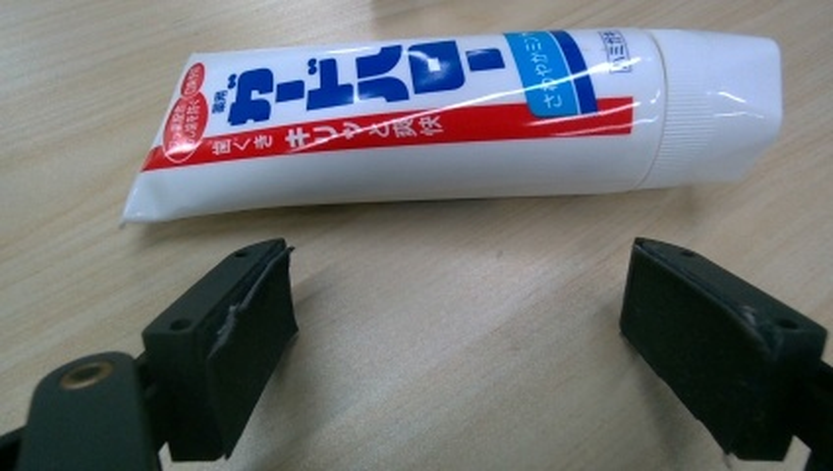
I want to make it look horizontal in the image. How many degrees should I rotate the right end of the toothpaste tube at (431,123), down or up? turn it down by 4 degrees
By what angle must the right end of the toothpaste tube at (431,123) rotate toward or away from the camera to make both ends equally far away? turn it away from the camera by 6 degrees
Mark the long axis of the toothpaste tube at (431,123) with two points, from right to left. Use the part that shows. (782,100) and (106,146)
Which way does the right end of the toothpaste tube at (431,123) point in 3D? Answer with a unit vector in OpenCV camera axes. x=0.99, y=-0.04, z=-0.11
